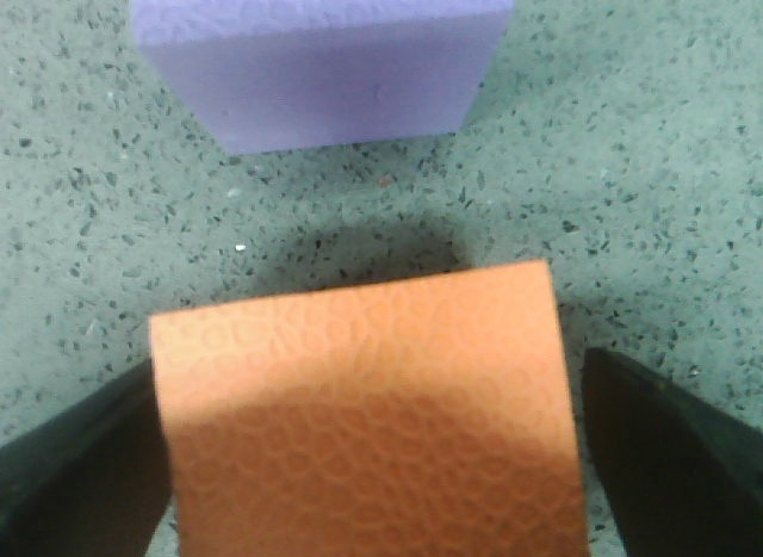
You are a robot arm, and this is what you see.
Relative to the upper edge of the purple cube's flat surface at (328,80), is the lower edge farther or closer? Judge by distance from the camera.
Farther.
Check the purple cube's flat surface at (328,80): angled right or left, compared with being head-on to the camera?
Right.
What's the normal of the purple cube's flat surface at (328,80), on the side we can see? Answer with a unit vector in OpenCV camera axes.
x=0.10, y=0.99, z=-0.07
